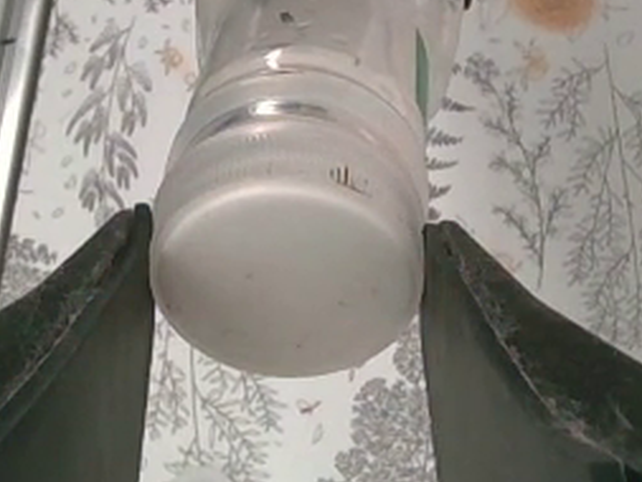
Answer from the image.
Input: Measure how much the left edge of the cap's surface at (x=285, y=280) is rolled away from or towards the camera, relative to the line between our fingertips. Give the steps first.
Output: Normal (right, down, forward): x=0.01, y=0.64, z=-0.77
Line between the fingertips: x=1.00, y=0.00, z=0.02
Result: 0 deg
